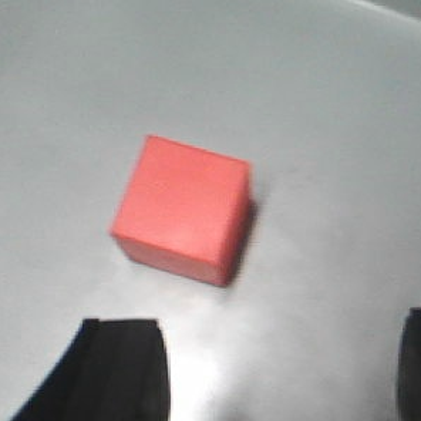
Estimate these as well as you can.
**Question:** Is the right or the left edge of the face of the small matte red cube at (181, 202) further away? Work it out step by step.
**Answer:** Normal (right, down, forward): x=-0.10, y=-0.29, z=-0.95
Result: The left edge

